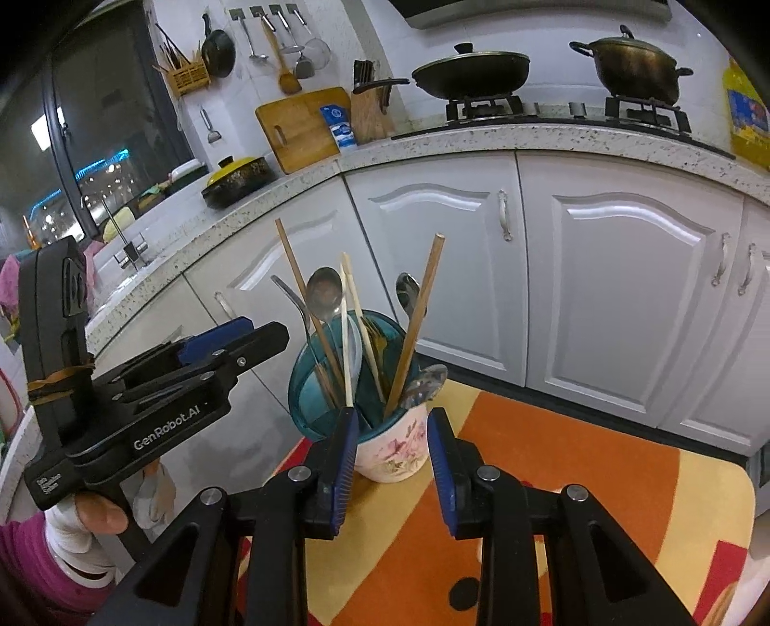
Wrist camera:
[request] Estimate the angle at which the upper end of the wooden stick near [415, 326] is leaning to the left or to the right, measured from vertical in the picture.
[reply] Right by 16 degrees
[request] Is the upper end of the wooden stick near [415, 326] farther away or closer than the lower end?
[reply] Closer
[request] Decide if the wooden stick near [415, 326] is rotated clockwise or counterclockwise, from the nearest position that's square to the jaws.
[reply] CW
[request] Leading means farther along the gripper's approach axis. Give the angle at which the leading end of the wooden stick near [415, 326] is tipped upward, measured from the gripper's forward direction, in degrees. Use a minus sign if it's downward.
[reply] -65
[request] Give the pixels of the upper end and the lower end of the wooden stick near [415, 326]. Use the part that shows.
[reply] [441, 234] and [387, 418]
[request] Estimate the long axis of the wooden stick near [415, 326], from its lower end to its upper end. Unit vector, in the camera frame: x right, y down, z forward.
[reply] (0.17, -0.81, -0.56)
